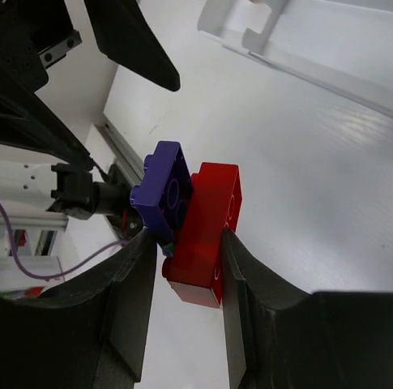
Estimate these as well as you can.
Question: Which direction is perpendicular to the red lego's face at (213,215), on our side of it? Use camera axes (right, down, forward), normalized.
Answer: (-0.13, -0.55, -0.83)

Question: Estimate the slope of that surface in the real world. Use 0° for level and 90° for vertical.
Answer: 48°.

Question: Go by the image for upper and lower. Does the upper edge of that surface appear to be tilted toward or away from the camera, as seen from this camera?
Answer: Away.

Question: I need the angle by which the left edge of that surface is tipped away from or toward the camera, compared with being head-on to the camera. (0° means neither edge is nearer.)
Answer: 5° away.

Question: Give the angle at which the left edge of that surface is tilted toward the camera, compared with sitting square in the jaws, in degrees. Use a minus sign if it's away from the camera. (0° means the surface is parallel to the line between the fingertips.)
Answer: -6

